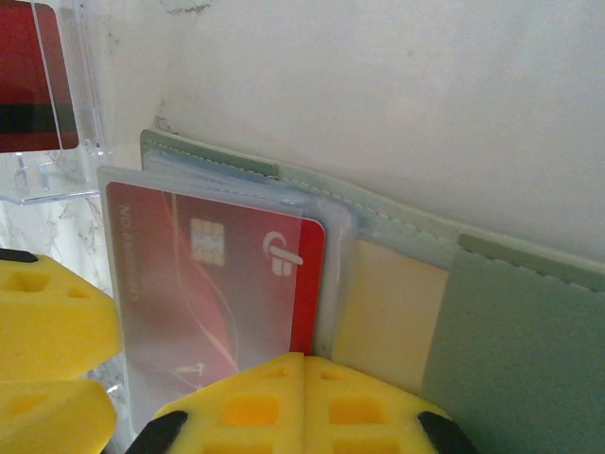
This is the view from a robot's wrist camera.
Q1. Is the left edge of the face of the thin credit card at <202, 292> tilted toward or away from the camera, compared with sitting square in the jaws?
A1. Away

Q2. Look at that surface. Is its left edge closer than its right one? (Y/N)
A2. N

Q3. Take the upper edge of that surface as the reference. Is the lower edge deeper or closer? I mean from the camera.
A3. Deeper

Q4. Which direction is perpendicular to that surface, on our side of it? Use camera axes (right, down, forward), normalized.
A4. x=-0.33, y=0.33, z=-0.89

